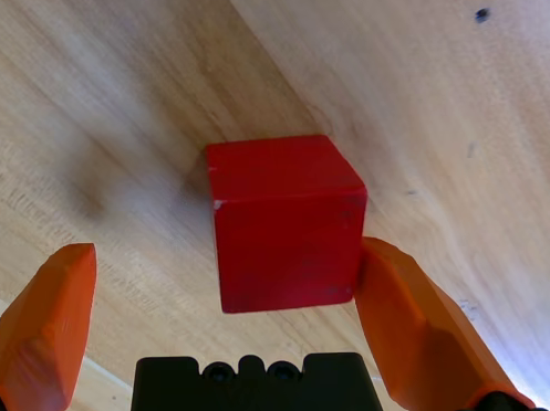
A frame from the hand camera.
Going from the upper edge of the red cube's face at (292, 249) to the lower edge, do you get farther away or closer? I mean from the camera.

Farther away.

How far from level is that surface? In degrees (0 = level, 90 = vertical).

3 degrees.

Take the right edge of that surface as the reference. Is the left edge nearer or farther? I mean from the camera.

Nearer.

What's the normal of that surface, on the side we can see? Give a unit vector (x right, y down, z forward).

(0.20, 0.46, -0.87)

